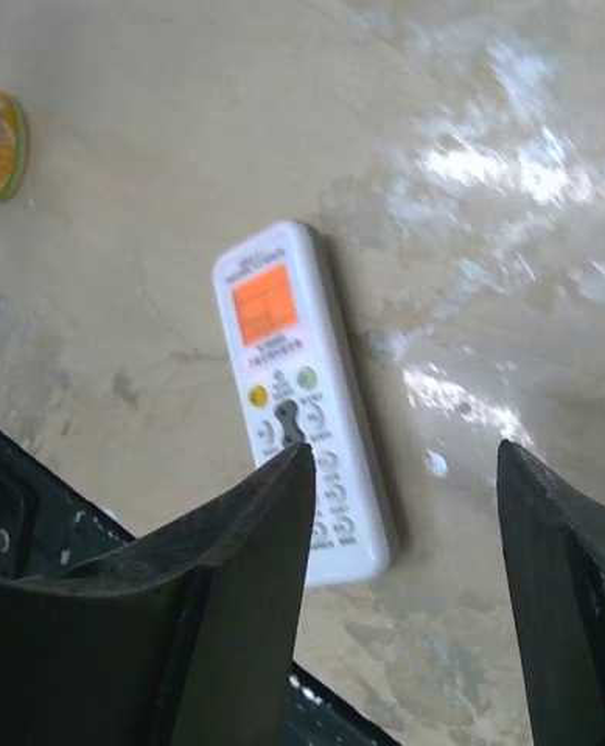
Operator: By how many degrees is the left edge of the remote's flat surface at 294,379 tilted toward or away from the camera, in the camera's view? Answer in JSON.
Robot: {"direction": "away", "degrees": 42}
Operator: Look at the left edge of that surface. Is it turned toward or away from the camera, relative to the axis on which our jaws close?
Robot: Away.
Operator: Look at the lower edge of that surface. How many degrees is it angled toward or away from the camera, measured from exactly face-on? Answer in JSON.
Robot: {"direction": "away", "degrees": 3}
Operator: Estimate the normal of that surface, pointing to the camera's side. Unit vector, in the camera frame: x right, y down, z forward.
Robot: x=-0.65, y=0.03, z=-0.76
